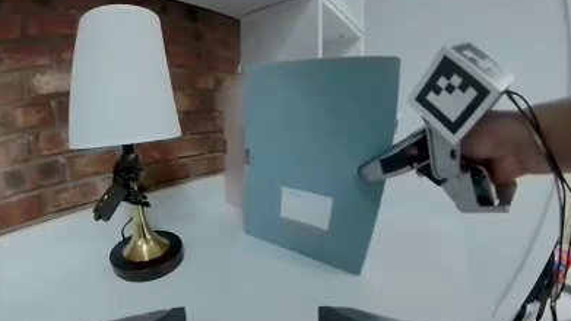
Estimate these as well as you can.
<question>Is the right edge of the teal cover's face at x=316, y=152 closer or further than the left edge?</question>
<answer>Closer</answer>
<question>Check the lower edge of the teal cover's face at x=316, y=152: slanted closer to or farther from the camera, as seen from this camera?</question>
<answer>Farther</answer>
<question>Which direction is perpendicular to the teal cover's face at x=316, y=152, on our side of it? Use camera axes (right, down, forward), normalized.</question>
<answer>[-0.46, 0.21, -0.86]</answer>
